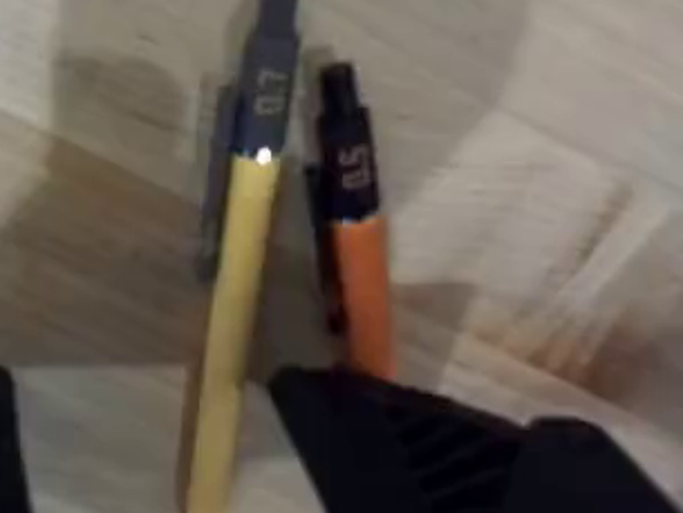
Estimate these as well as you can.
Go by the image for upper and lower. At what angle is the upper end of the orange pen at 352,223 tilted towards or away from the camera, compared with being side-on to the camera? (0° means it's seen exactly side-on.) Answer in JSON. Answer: {"direction": "towards", "degrees": 26}
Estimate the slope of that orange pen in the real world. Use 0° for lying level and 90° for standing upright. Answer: 5 degrees
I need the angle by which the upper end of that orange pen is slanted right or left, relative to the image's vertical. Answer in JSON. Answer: {"direction": "left", "degrees": 7}
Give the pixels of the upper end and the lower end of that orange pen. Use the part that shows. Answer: 333,64 and 370,378
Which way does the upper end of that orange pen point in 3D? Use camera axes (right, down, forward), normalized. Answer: [-0.11, -0.88, -0.46]
